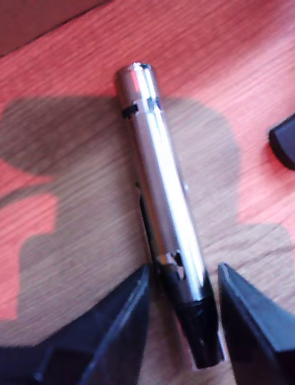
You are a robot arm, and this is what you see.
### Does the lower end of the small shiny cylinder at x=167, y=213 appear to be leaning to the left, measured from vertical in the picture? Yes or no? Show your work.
Ends: lower x=207, y=366; upper x=129, y=64
Result: No.

